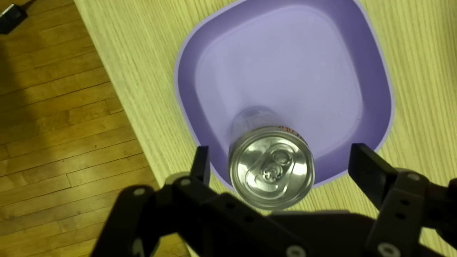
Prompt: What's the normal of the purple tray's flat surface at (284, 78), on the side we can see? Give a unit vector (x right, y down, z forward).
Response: (-0.02, 0.16, -0.99)

